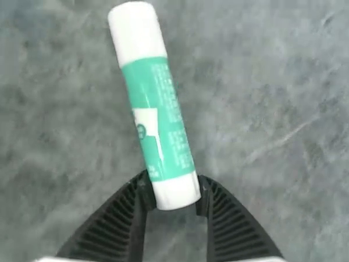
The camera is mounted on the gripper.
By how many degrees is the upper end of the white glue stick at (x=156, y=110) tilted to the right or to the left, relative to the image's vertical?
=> to the left by 14°
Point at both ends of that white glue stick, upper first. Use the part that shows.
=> (x=128, y=2) and (x=181, y=207)
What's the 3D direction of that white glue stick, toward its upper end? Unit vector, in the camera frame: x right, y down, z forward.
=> x=-0.24, y=-0.97, z=-0.04
